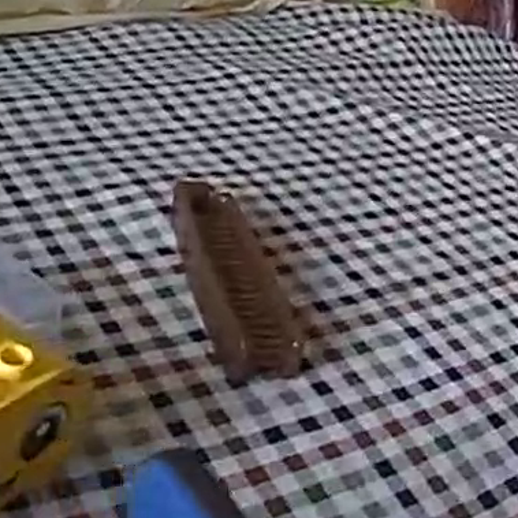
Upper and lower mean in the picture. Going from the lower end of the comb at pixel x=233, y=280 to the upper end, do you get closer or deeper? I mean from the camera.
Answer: deeper
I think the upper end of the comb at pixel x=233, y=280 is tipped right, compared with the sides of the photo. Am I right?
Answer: no
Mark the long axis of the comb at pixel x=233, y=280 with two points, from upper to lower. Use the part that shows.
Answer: x=186, y=176 and x=276, y=385
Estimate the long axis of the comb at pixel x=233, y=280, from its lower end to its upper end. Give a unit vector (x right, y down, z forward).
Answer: (-0.32, -0.60, 0.74)
